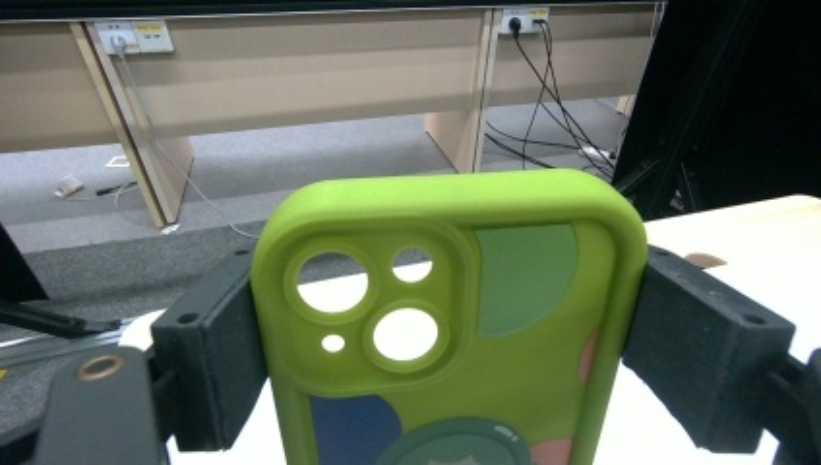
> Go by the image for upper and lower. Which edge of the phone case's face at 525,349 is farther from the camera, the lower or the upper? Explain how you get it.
Normal (right, down, forward): (0.09, 0.34, -0.94)
Result: lower
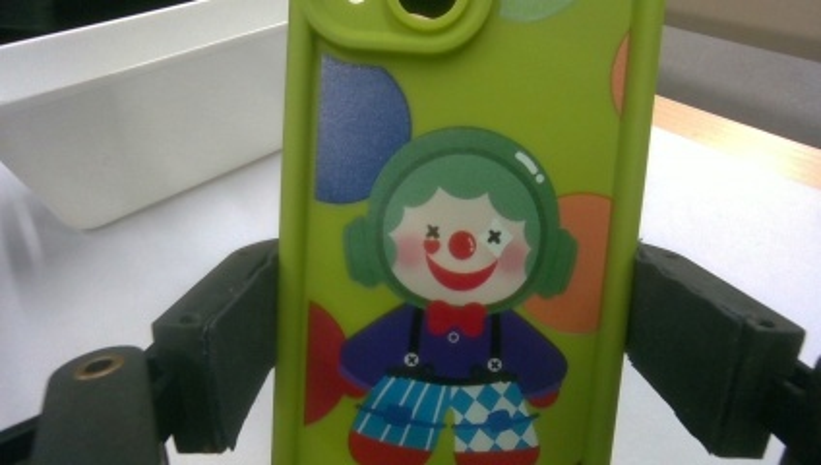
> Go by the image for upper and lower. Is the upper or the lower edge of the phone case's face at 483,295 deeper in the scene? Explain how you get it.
Normal (right, down, forward): (0.01, 0.15, -0.99)
Result: lower
